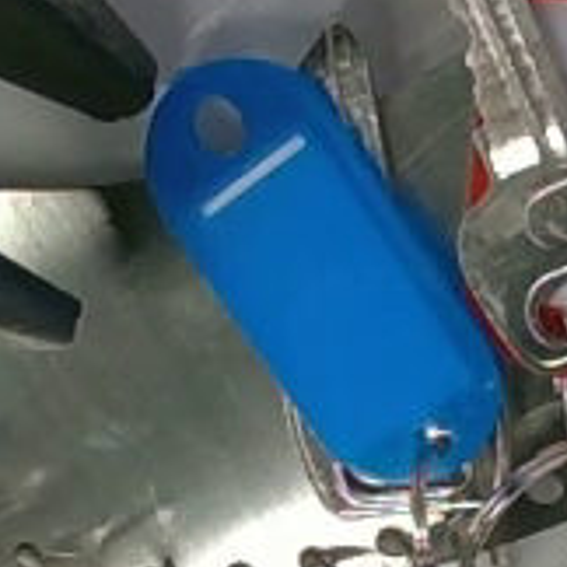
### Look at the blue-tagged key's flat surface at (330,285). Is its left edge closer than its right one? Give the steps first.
Normal (right, down, forward): (-0.31, 0.17, -0.94)
Result: Nope.

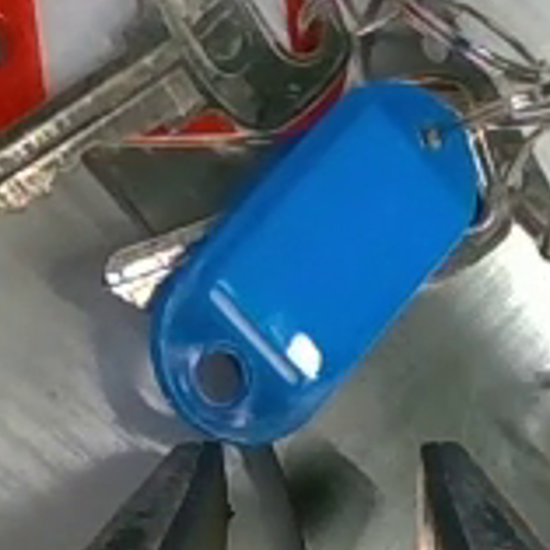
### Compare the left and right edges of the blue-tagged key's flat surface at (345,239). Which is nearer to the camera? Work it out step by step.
Normal (right, down, forward): (0.40, -0.16, -0.90)
Result: The left edge.

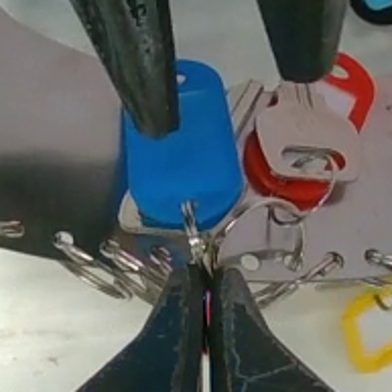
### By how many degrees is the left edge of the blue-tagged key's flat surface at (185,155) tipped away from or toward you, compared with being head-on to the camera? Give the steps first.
Normal (right, down, forward): (0.03, -0.50, -0.87)
Result: Toward me by 1 degree.

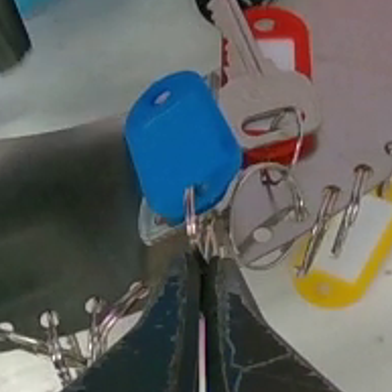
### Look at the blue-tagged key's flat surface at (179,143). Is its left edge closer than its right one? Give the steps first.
Normal (right, down, forward): (-0.39, -0.54, -0.75)
Result: Nope.

